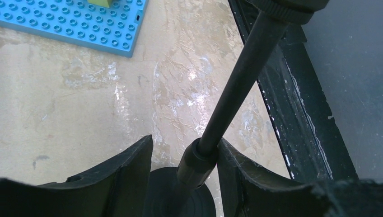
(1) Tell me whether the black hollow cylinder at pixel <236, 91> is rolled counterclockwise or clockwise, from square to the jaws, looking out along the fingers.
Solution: CW
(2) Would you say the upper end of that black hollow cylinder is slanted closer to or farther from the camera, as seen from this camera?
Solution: closer
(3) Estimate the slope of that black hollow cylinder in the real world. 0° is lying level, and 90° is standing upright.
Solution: 57°
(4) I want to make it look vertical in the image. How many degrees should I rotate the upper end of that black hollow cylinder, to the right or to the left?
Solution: turn it 28° left
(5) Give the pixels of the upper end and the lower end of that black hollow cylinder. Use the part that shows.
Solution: <275, 17> and <201, 155>
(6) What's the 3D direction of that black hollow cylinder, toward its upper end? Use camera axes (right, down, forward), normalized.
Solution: x=0.27, y=-0.72, z=-0.64
